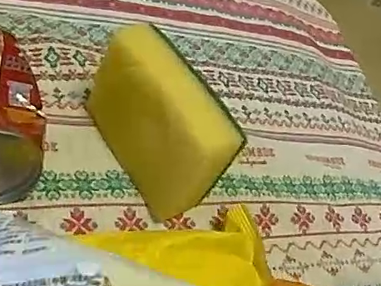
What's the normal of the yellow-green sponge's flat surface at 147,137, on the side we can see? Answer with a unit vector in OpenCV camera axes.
(-0.71, 0.23, -0.67)
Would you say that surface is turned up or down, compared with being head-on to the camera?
down
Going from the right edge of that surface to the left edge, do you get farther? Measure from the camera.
yes
